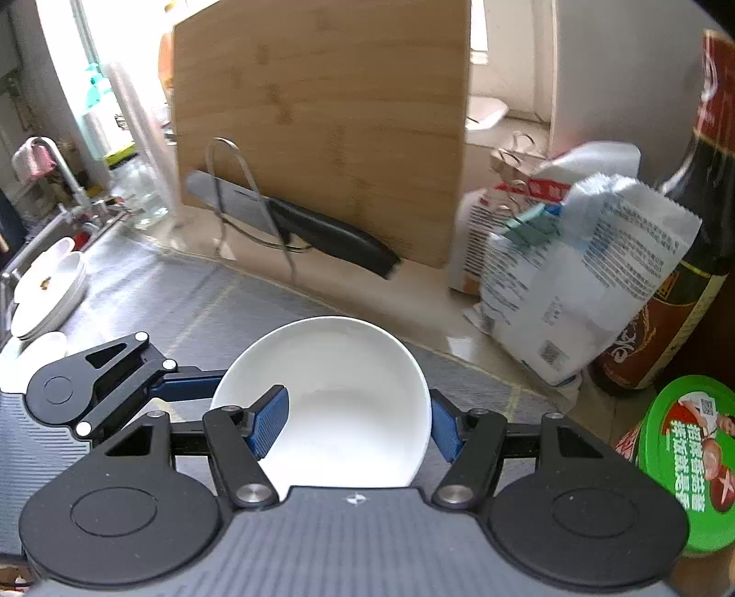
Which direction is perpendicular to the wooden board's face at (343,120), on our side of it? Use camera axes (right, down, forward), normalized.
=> [-0.53, 0.42, -0.74]
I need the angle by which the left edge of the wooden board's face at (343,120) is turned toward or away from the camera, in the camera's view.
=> 35° away
